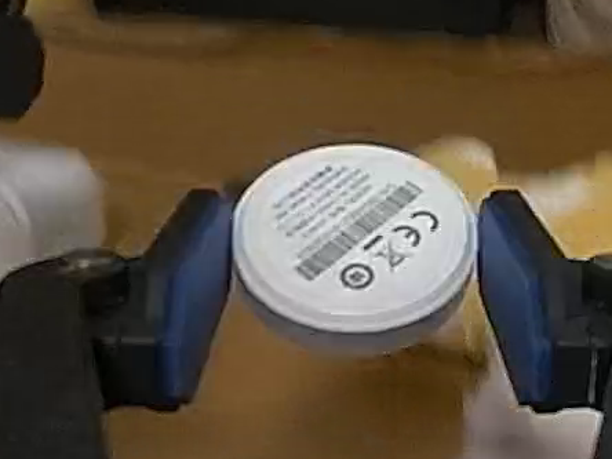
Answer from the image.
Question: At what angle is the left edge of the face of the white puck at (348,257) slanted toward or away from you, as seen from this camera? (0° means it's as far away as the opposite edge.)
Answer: Away from me by 4 degrees.

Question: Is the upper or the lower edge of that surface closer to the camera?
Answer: The lower edge.

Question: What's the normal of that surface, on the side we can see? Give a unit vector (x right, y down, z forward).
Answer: x=-0.08, y=-0.65, z=-0.76

